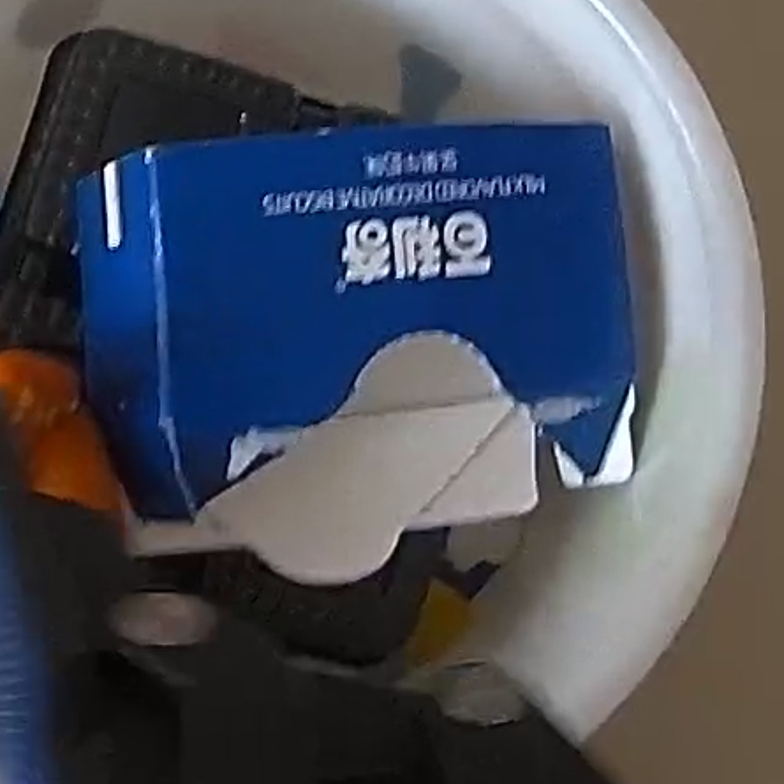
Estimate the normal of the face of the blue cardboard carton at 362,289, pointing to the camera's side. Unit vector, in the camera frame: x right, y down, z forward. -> (0.29, -0.01, -0.96)
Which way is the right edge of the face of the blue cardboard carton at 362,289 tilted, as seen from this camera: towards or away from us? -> Away
